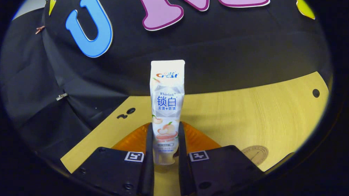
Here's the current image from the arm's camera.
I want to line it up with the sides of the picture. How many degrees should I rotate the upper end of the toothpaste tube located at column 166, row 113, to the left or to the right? 0 degrees
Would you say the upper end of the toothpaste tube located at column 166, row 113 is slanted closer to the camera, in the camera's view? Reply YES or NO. YES
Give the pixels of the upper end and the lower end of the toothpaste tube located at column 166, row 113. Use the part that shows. column 166, row 60 and column 165, row 164
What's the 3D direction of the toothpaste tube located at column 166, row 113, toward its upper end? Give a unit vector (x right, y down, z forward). x=0.01, y=-0.98, z=-0.18
